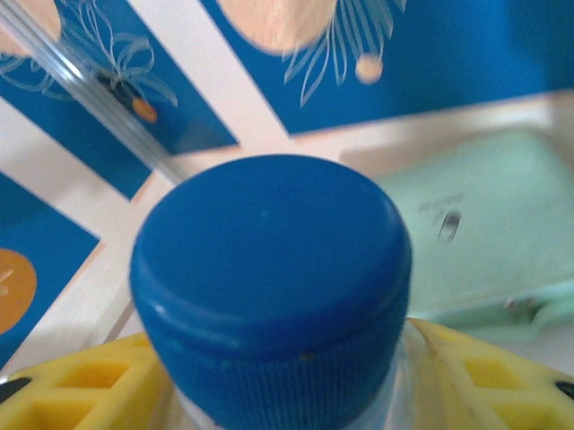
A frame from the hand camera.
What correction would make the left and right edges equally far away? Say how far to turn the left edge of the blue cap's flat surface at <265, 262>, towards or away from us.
turn it towards us by 5°
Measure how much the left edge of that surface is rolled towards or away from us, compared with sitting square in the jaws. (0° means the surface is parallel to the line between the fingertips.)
away by 2°
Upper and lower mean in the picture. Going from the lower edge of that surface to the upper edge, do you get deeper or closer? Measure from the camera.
deeper
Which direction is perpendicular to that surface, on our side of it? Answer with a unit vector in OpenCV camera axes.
(-0.03, -0.72, -0.69)
